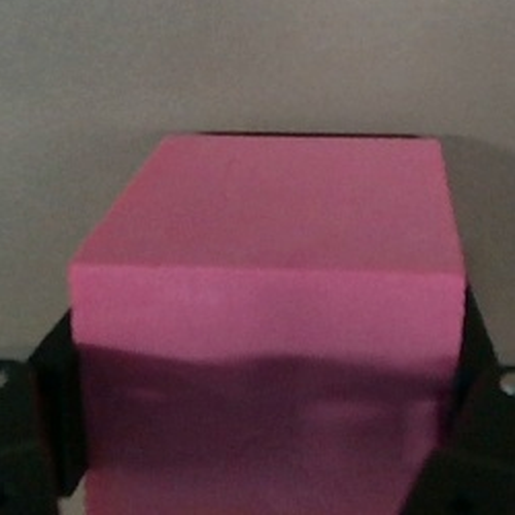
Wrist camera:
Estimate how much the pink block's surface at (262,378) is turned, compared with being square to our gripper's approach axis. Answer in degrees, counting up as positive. -6
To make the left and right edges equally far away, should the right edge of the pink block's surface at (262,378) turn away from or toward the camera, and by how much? Turn it 10° away from the camera
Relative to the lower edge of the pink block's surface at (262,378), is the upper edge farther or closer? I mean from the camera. Closer
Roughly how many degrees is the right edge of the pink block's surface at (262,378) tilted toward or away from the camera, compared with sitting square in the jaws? 4° toward the camera
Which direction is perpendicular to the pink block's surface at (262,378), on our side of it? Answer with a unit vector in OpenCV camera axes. [-0.15, 0.46, -0.88]
